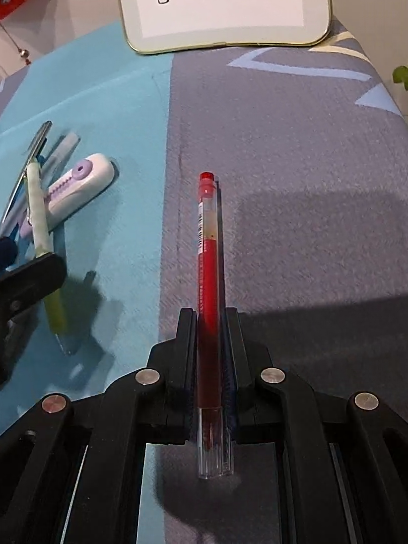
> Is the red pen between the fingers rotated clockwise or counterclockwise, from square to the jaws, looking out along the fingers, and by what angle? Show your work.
Ends: upper x=206, y=172; lower x=211, y=478
Axis, lower to upper (right, down, forward): [-0.01, -0.94, 0.35]
Fingers: [0.01, -0.36, 0.93]
Result: 1 degree CCW
